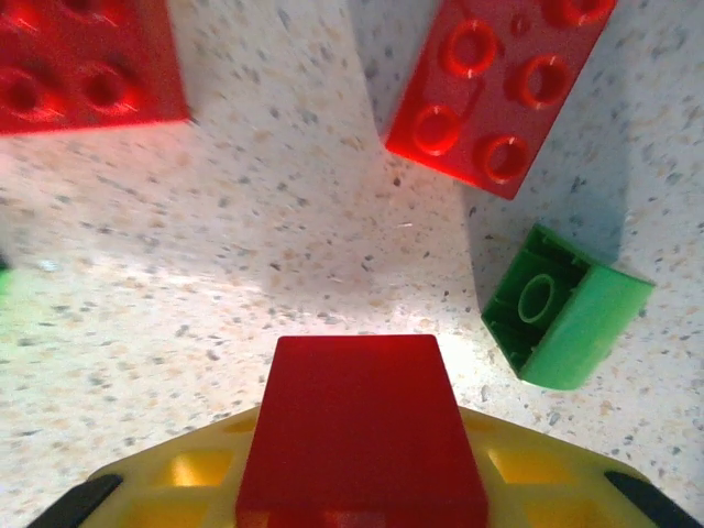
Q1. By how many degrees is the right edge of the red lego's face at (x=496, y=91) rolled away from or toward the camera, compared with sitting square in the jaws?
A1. 1° toward

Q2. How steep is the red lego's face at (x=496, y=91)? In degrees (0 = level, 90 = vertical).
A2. 2°

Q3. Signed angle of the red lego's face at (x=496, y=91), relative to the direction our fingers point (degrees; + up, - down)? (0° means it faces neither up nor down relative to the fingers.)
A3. 5

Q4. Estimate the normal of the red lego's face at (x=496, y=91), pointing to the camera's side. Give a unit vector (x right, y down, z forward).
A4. x=-0.02, y=0.36, z=-0.93

